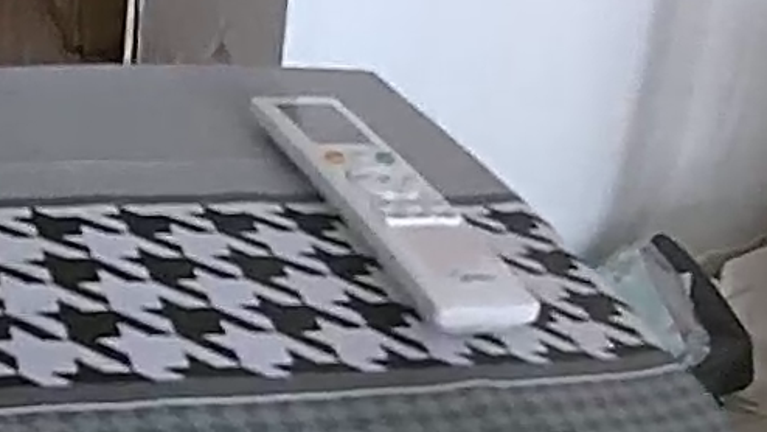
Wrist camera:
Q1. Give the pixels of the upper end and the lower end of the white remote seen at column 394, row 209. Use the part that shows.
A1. column 264, row 85 and column 516, row 341

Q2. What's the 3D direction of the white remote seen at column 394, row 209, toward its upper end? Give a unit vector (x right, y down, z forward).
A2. [-0.48, -0.47, 0.75]

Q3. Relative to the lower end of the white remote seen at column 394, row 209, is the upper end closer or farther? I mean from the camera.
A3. Farther

